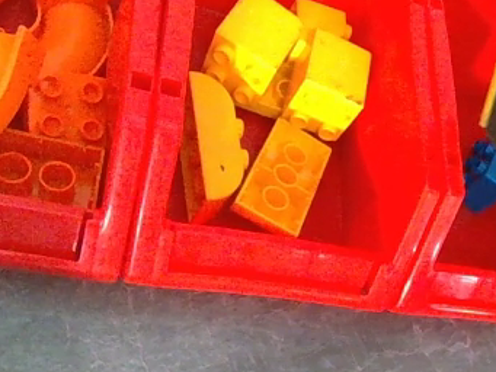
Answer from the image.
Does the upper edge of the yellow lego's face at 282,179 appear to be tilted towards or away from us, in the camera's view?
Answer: away
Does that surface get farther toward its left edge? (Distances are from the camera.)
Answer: no
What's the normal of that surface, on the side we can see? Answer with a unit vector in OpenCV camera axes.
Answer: [0.37, -0.52, -0.77]
